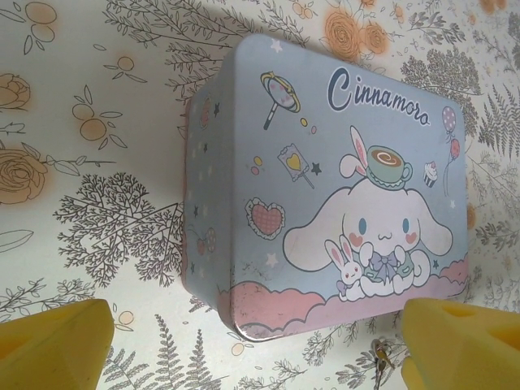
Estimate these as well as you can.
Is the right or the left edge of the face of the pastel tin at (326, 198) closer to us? Left.
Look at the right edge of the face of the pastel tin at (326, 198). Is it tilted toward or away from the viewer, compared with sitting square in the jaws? Away.
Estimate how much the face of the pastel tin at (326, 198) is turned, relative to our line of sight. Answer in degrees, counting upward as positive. 3
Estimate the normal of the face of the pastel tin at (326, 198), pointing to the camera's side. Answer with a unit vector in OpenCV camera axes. x=0.50, y=-0.05, z=-0.86
